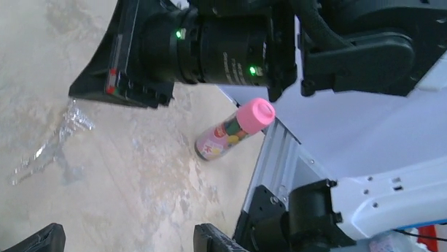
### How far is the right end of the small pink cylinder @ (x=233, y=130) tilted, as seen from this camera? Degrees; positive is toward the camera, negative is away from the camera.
33

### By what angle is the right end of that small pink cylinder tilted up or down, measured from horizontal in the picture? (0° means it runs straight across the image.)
33 degrees up

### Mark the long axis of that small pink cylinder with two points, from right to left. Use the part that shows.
(x=272, y=105) and (x=197, y=153)

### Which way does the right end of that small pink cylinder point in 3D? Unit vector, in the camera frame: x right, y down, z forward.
x=0.69, y=-0.47, z=-0.54

